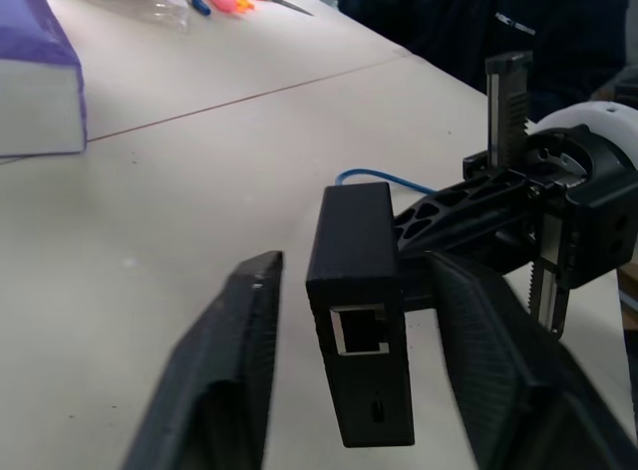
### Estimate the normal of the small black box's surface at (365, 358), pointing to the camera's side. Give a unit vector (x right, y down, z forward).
(-0.03, 0.46, -0.89)

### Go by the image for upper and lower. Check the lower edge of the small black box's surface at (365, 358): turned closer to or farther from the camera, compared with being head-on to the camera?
farther

